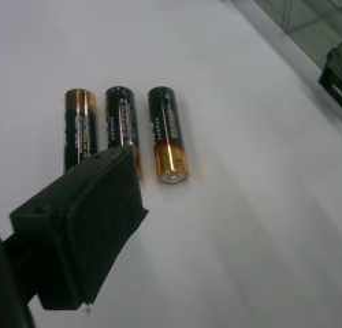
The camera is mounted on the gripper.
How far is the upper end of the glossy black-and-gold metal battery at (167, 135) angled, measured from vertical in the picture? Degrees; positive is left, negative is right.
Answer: 9
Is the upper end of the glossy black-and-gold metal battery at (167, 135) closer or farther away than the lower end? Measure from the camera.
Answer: Farther away.
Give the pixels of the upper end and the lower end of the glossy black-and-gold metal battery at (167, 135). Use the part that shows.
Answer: (158, 86) and (175, 183)
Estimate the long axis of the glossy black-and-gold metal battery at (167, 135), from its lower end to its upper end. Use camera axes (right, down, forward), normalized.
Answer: x=-0.14, y=-0.89, z=0.43
